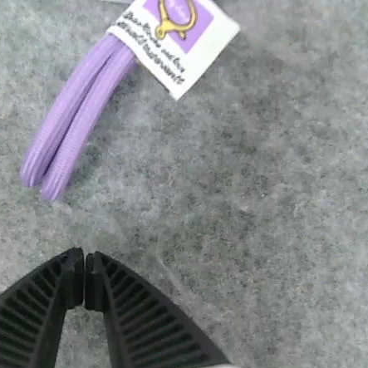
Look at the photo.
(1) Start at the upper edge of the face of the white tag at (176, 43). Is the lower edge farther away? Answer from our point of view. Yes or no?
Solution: no
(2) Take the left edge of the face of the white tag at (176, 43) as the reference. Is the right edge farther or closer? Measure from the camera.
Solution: farther
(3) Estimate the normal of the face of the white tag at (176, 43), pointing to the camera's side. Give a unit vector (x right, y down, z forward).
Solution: [0.31, -0.11, -0.95]
